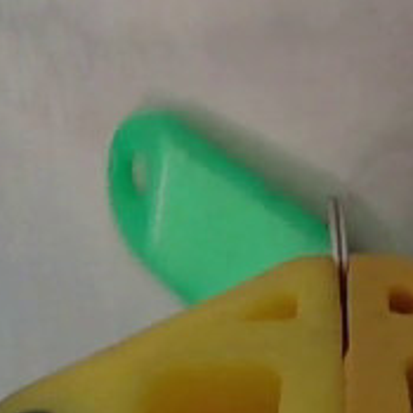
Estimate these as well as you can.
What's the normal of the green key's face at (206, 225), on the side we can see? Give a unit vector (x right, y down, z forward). x=-0.75, y=0.22, z=-0.63
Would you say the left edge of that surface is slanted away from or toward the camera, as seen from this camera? Away from the camera.
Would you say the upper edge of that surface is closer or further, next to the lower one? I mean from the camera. Closer.
